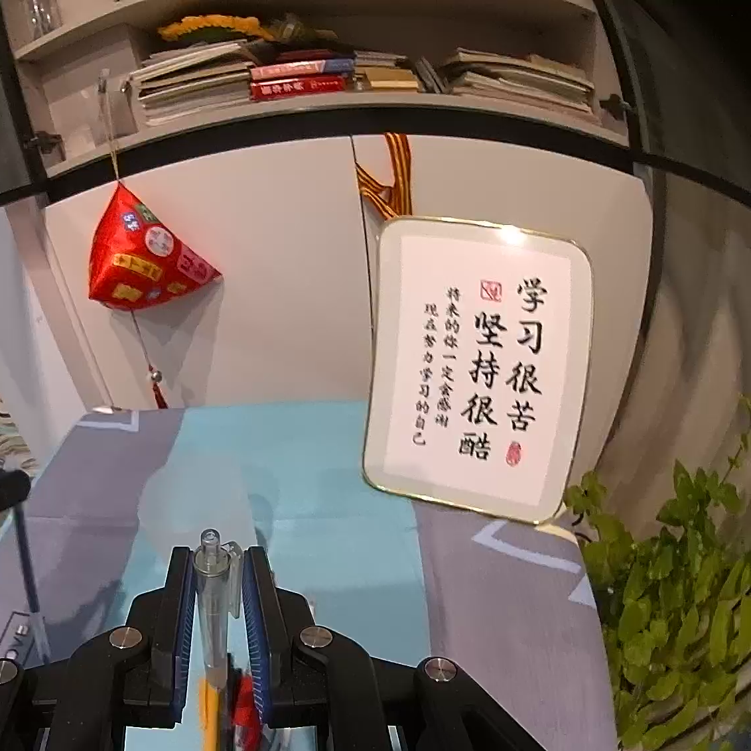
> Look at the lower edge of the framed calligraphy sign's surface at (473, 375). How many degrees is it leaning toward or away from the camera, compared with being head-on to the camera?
away by 4°
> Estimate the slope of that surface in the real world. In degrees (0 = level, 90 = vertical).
65°
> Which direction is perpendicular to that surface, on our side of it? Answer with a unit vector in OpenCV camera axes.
x=-0.20, y=0.08, z=-0.98
